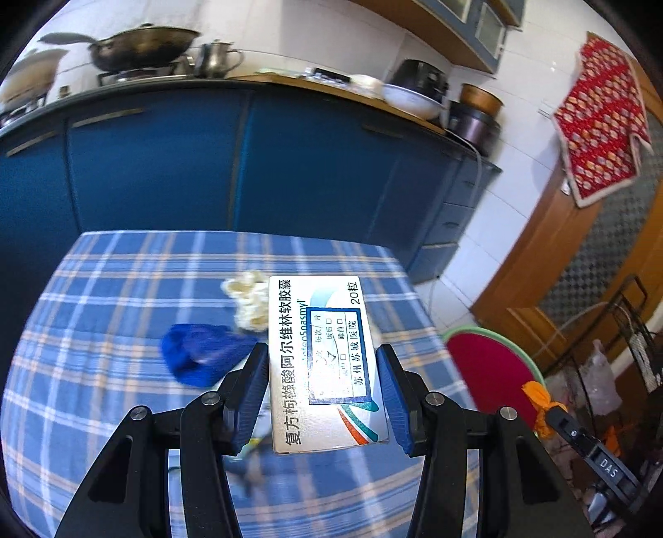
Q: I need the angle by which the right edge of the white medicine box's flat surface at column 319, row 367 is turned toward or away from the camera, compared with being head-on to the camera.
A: Away from the camera by 8 deg
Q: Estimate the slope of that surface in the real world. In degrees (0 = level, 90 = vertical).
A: 17 deg
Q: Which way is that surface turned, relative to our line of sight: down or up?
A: Up
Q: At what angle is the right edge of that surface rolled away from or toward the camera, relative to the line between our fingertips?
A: Away from the camera by 8 deg
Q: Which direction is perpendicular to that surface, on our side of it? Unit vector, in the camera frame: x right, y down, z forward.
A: [0.17, -0.57, -0.80]
